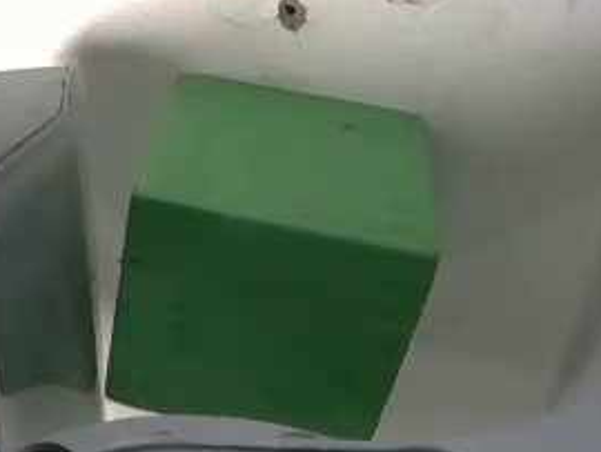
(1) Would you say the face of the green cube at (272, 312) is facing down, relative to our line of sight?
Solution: Yes
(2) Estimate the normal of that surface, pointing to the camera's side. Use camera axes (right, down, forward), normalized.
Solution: [-0.01, 0.51, -0.86]
